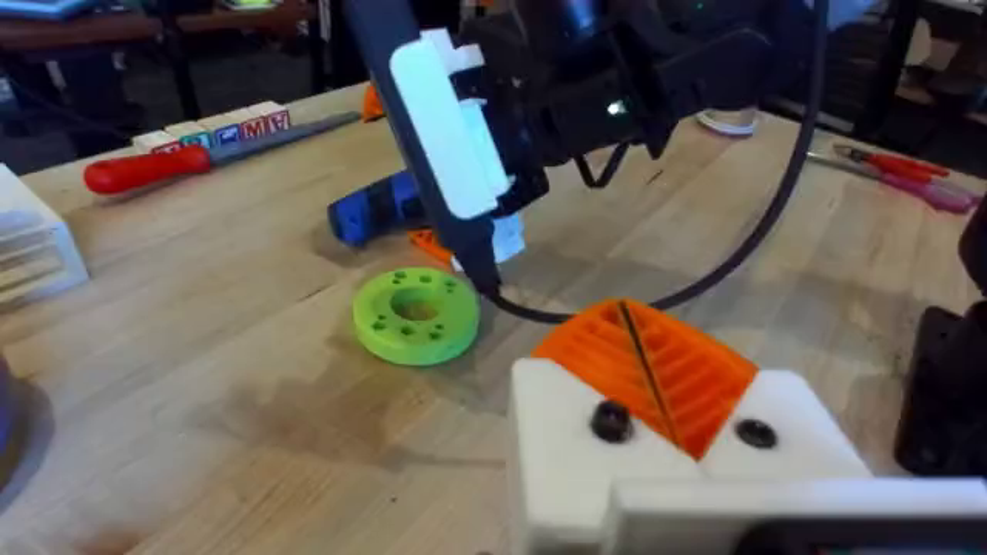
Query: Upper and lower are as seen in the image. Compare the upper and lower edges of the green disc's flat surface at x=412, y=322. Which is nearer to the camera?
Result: Lower.
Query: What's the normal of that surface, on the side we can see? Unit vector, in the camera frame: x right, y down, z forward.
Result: (0.09, -0.78, -0.62)
